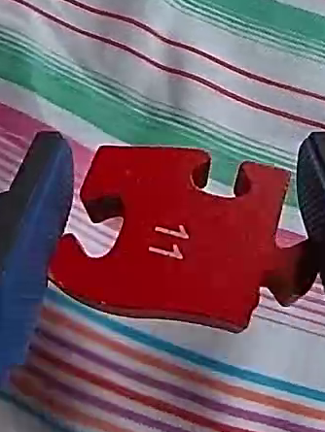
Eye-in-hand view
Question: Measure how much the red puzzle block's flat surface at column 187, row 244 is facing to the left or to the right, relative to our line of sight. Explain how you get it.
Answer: Normal (right, down, forward): [-0.11, -0.31, -0.94]
Result: to the left by 5 degrees

